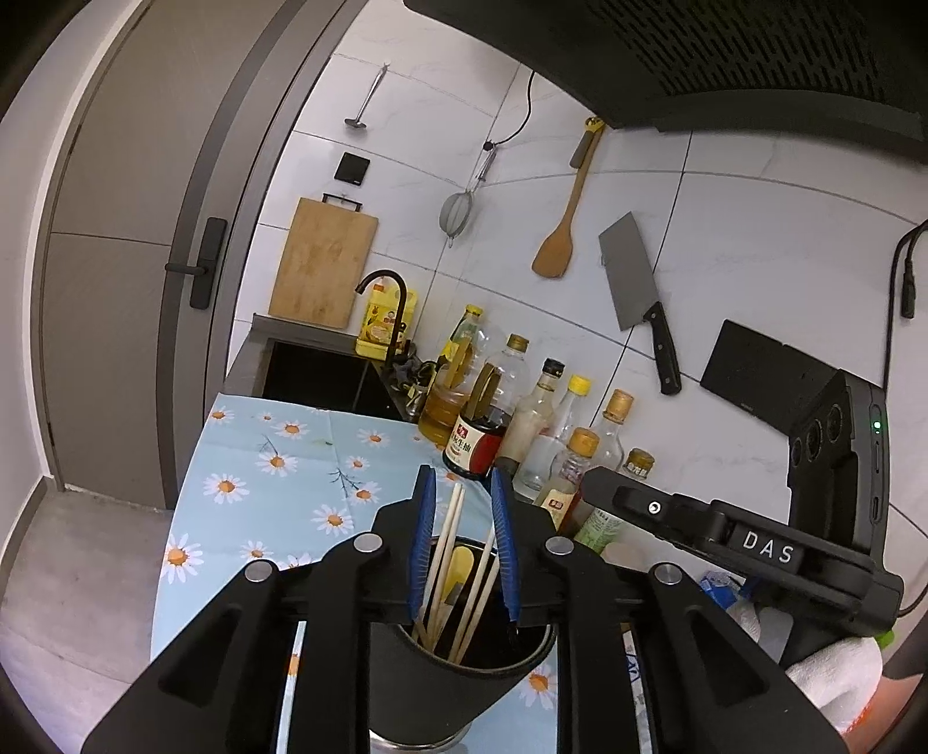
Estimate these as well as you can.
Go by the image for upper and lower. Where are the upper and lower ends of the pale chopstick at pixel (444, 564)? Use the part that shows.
(462, 483) and (426, 644)
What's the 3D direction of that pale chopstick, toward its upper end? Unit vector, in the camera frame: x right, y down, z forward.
x=0.21, y=-0.94, z=0.27
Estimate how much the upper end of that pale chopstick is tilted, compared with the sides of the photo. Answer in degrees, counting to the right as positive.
12
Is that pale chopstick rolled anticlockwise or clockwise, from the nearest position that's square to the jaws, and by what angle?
13° clockwise
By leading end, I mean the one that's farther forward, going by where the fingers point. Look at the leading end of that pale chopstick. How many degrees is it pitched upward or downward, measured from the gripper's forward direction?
60° up
